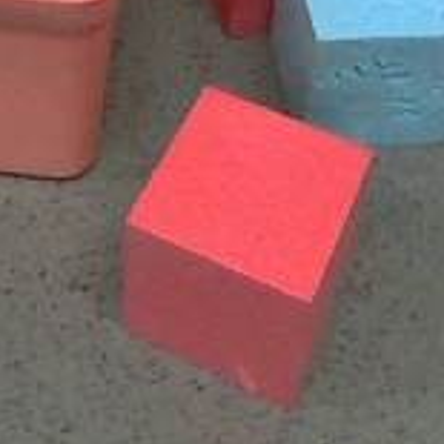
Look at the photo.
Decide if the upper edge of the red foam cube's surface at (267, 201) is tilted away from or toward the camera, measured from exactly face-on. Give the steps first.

Normal (right, down, forward): [0.07, -0.59, -0.80]
Result: Away.

